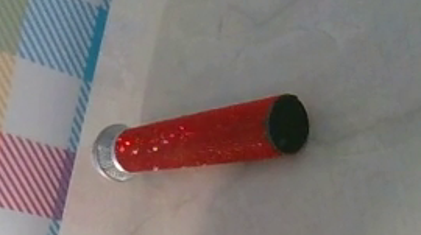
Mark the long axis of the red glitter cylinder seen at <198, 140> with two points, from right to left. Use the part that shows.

<308, 123> and <93, 157>

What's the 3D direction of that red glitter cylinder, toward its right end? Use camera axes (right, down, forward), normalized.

(0.66, -0.11, -0.75)

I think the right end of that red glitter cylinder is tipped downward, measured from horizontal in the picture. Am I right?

No.

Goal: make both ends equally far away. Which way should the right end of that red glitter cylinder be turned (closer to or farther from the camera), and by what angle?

Turn it farther from the camera by 51°.

